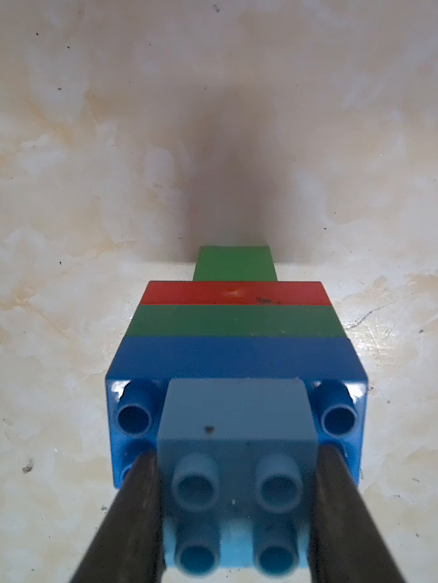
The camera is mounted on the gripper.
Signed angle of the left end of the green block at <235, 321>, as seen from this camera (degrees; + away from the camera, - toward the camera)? 1
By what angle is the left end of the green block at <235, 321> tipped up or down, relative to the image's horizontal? Up by 1°.
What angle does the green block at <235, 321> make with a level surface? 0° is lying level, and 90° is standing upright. 3°.
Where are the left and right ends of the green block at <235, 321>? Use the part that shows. <127, 320> and <345, 323>
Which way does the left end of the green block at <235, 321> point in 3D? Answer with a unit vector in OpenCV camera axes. x=-1.00, y=-0.01, z=0.06
